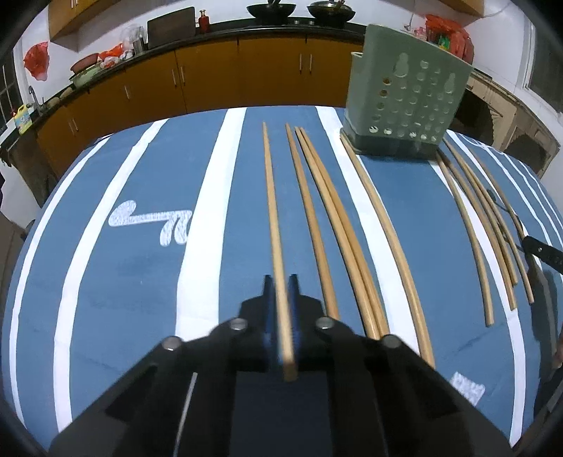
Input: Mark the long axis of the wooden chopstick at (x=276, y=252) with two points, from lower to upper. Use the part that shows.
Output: (x=290, y=380) and (x=264, y=122)
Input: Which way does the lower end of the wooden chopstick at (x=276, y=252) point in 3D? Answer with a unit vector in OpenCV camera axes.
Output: [0.10, 0.79, -0.61]
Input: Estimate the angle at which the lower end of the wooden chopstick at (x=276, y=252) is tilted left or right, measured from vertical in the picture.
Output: 6 deg right
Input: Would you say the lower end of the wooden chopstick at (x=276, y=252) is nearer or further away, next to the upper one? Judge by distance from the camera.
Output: nearer
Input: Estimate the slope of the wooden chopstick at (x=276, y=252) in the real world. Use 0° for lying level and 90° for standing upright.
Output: 1 deg
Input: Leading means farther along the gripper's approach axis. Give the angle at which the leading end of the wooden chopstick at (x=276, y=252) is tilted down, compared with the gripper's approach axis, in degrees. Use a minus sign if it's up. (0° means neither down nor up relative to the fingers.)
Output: -37
